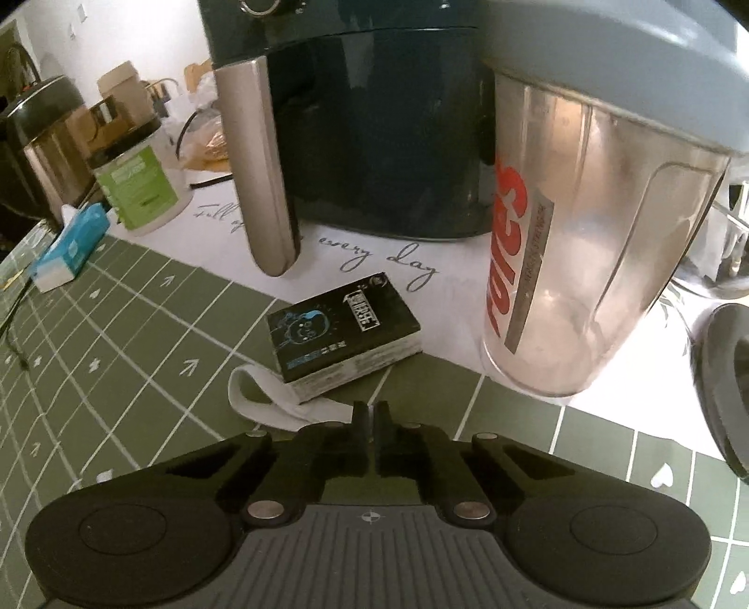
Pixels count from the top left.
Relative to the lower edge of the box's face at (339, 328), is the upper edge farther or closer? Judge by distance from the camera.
Farther.
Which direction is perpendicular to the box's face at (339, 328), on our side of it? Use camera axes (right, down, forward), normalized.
x=-0.12, y=-0.64, z=-0.76
